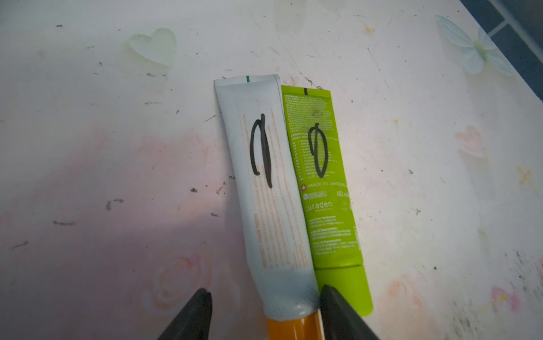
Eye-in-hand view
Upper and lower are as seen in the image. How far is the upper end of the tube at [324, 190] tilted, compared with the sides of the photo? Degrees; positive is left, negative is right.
11
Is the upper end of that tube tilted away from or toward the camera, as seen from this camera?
Away.
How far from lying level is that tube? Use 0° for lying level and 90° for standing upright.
8 deg.
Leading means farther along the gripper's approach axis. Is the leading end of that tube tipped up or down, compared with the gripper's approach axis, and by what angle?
40 deg up.
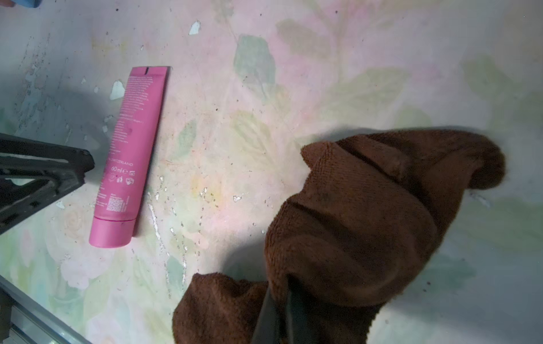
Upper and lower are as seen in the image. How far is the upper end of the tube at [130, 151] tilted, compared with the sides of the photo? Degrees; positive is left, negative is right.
-13
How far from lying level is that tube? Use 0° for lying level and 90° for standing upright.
6 deg.
